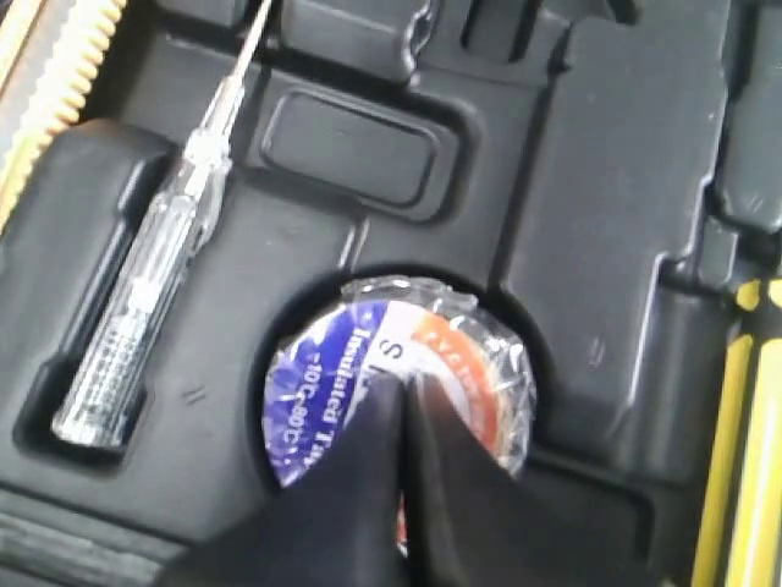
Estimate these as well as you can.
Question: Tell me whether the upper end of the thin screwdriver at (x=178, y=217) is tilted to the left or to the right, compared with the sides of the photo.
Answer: To the right

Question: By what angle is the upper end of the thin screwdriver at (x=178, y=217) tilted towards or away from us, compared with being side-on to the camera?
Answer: 15 degrees away from us

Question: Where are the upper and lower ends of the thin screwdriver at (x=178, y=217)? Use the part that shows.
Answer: (x=272, y=0) and (x=78, y=445)

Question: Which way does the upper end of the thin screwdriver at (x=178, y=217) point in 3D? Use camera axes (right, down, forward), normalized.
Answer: x=0.29, y=-0.93, z=0.24

